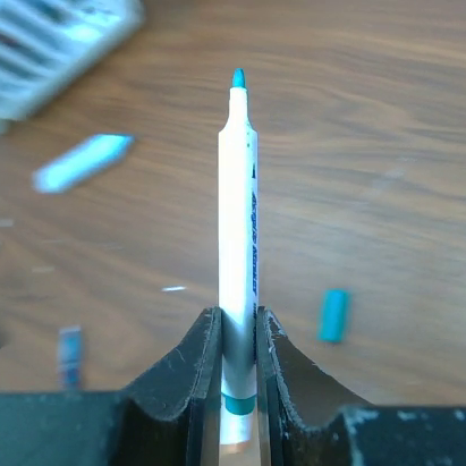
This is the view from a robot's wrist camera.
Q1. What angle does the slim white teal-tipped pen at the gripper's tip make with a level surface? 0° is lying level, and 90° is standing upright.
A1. 11°

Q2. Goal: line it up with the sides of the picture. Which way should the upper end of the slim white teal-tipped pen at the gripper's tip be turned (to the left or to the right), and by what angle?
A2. 0°

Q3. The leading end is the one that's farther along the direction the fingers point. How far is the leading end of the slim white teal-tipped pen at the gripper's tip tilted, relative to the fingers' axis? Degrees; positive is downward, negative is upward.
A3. -40

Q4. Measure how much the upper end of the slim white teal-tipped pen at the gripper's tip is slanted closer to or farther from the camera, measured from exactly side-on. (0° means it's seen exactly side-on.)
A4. 0°

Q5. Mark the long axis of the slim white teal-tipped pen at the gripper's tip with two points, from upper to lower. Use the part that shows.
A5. (238,69) and (238,449)

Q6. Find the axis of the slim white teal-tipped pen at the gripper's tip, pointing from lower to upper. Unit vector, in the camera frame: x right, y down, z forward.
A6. [0.00, -1.00, 0.06]

